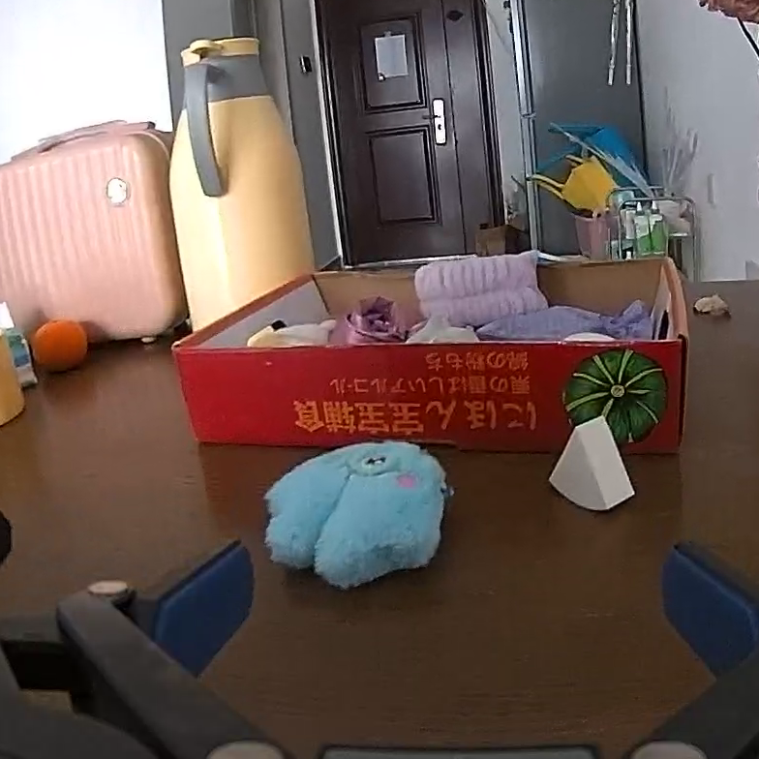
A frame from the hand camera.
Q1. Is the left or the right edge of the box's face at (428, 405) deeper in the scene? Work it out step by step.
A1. Normal (right, down, forward): x=-0.32, y=0.40, z=-0.86
Result: the left edge

